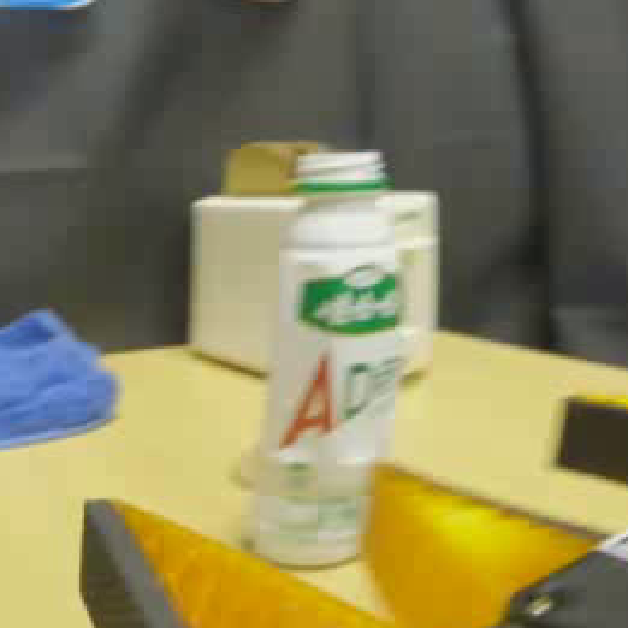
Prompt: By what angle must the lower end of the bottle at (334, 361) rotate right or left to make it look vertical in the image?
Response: Turn it 6 degrees right

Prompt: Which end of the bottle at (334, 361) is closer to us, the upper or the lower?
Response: Upper

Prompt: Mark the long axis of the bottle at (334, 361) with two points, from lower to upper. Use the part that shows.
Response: (297, 566) and (343, 153)

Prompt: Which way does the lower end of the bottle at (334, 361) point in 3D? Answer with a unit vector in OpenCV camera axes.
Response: (-0.05, 1.00, 0.08)

